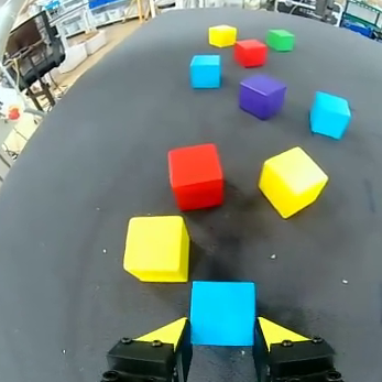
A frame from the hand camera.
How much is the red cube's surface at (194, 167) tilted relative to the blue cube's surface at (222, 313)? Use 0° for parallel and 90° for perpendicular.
1 deg
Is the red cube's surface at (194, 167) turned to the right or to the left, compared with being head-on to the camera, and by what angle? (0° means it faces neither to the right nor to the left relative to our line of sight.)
8 deg to the left
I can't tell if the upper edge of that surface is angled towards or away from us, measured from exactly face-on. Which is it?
away from us
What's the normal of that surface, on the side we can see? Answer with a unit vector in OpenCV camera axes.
(-0.12, -0.54, -0.84)
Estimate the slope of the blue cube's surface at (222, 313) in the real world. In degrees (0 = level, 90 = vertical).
2 deg
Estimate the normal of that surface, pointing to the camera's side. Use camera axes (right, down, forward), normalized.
(-0.12, -0.53, -0.84)
